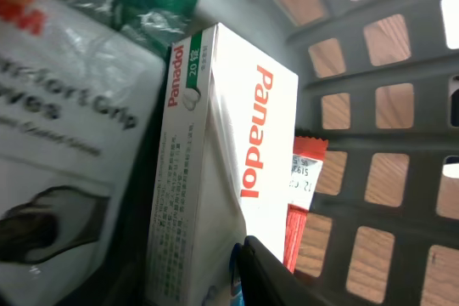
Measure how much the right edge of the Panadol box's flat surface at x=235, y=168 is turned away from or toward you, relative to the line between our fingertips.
39° away from me
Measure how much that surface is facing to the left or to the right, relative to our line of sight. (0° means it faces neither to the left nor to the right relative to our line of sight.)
49° to the right
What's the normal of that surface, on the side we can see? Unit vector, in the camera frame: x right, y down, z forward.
[0.74, 0.01, -0.68]
